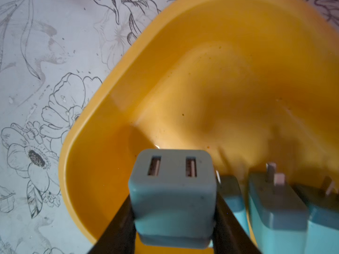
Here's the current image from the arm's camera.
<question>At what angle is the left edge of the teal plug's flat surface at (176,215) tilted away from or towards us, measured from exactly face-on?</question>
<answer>Away by 5 degrees</answer>
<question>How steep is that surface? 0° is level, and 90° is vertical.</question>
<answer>11 degrees</answer>
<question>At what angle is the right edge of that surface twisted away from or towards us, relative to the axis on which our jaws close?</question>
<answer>Towards by 3 degrees</answer>
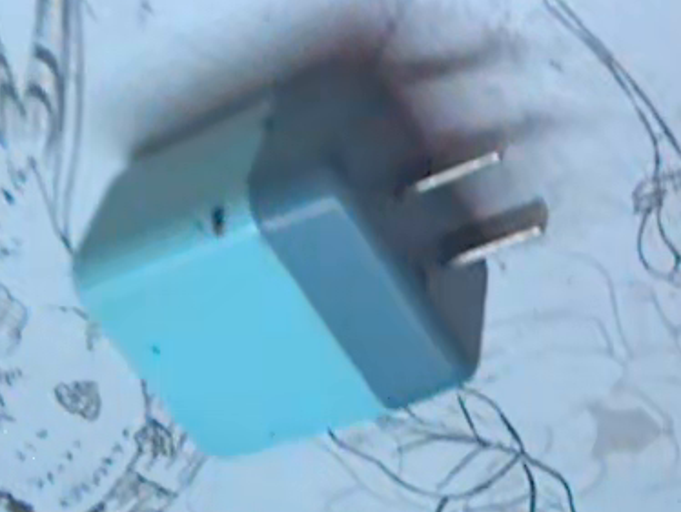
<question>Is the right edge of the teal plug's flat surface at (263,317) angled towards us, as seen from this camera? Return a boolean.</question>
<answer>True</answer>
